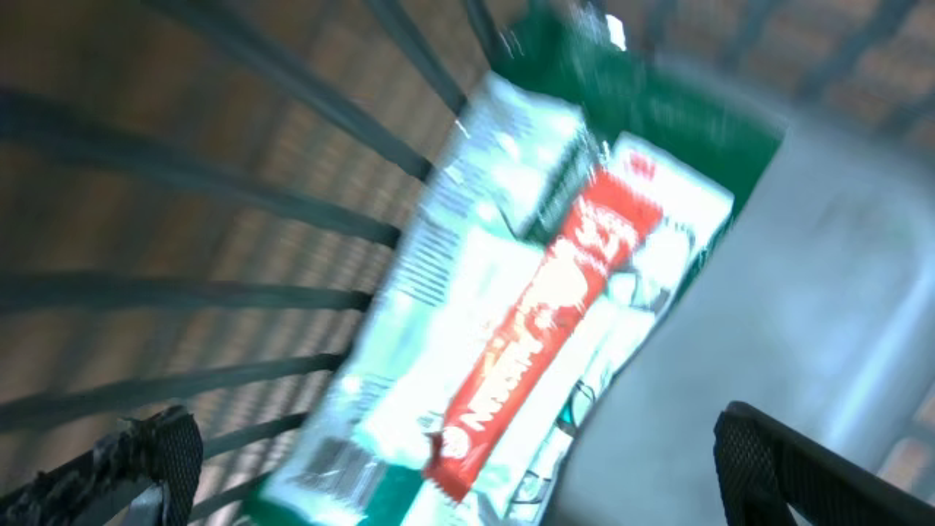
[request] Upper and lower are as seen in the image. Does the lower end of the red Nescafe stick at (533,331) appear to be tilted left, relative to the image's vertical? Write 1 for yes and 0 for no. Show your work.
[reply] Ends: lower (431,482); upper (631,184)
Result: 1
